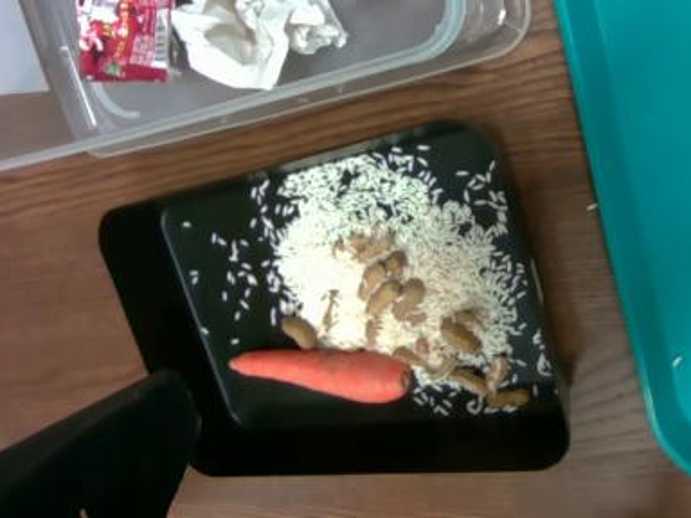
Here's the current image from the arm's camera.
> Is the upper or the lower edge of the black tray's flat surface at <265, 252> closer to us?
The upper edge.
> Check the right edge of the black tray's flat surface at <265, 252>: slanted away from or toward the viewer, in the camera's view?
Toward the viewer.
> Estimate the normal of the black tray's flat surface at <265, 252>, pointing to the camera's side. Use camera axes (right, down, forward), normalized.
(-0.51, 0.32, -0.80)
